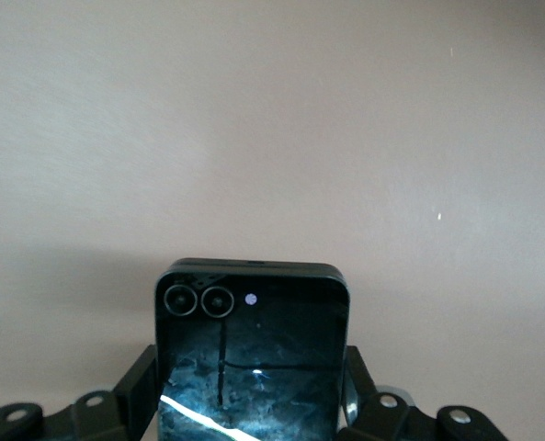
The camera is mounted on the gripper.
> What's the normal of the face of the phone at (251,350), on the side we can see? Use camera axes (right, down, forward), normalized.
(0.02, 0.10, -1.00)
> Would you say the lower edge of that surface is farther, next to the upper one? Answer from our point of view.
yes
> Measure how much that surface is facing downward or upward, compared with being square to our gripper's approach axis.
1 deg down
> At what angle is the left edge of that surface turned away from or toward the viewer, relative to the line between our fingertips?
1 deg toward
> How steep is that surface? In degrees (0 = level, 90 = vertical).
16 deg
